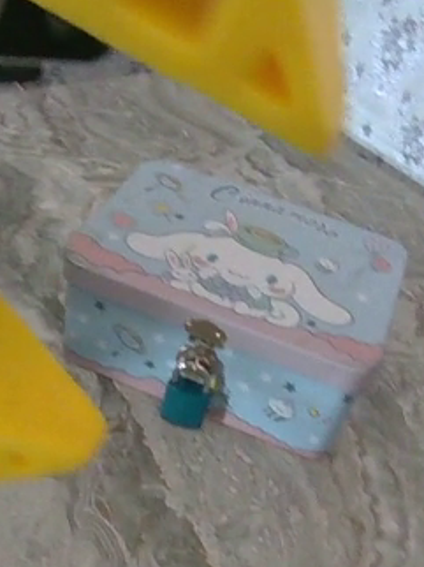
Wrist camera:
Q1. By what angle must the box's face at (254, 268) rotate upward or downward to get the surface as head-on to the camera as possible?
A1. Turn it 53° down

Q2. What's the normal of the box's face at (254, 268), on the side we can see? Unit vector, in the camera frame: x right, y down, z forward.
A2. (0.18, -0.77, -0.61)

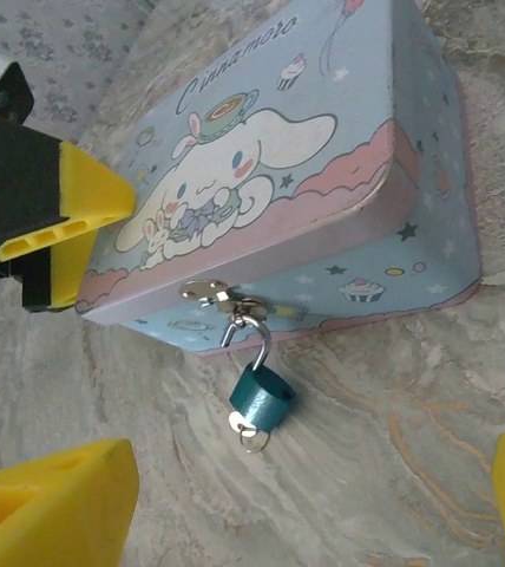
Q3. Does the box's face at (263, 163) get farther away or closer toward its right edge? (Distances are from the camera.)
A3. Closer

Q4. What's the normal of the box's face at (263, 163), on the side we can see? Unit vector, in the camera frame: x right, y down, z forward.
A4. (-0.70, -0.38, -0.61)

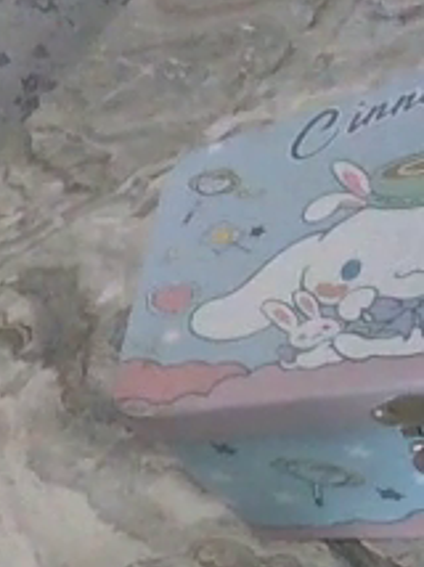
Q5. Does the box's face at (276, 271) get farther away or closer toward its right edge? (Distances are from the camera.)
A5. Closer

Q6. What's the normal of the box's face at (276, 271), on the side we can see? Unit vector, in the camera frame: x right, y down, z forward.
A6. (-0.51, -0.61, -0.61)

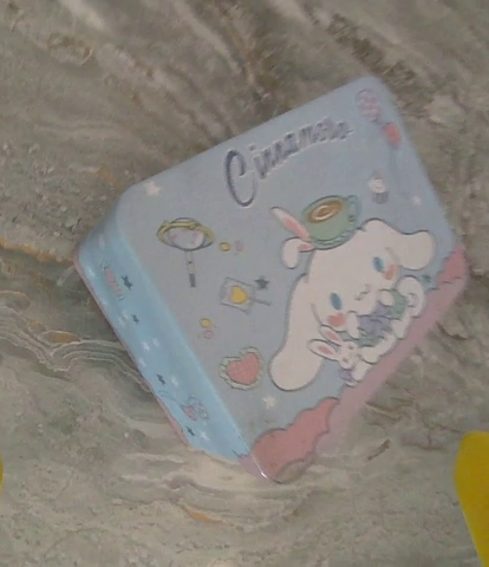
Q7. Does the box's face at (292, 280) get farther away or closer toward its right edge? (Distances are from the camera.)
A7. Farther away

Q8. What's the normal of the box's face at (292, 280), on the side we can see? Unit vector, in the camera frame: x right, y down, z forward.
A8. (0.55, -0.13, -0.83)

